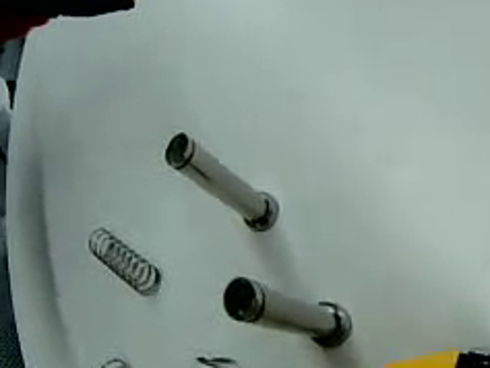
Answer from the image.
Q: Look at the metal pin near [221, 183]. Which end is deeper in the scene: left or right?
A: right
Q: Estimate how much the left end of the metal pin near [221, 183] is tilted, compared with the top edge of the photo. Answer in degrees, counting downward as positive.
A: -36
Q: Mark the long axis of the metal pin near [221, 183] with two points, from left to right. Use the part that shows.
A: [168, 143] and [275, 221]
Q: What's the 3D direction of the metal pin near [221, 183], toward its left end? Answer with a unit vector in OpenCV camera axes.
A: (-0.54, -0.39, -0.74)
